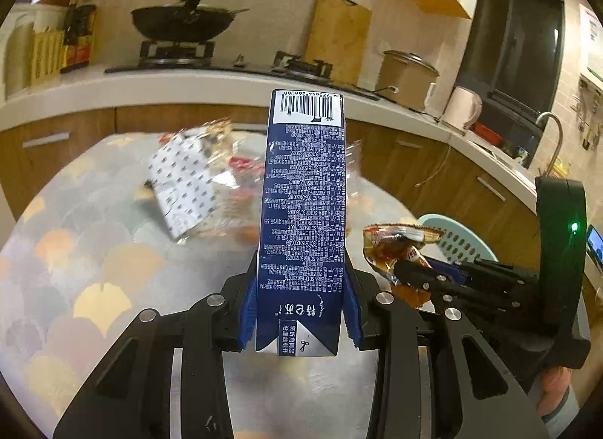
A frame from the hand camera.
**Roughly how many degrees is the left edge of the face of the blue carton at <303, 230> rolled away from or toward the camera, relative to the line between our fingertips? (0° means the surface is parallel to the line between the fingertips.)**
Toward by 1 degree.

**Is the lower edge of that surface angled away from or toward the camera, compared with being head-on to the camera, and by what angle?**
Toward by 2 degrees.

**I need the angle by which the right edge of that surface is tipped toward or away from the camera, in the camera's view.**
Away by 2 degrees.

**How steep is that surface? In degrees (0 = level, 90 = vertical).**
45 degrees.

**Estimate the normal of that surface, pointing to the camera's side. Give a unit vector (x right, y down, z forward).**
x=0.03, y=-0.08, z=-1.00

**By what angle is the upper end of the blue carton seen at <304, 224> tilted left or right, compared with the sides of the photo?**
Right by 2 degrees.

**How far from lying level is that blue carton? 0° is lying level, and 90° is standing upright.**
42 degrees.

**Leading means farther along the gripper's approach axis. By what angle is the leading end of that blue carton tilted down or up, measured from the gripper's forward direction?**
Up by 65 degrees.

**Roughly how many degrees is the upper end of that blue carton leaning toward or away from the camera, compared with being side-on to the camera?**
Away by 5 degrees.

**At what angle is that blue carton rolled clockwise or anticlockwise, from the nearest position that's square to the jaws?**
Clockwise by 2 degrees.

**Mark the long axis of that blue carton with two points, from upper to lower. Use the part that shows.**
<309, 91> and <298, 356>

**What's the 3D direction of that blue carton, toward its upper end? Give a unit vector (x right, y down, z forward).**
x=0.04, y=-1.00, z=0.08

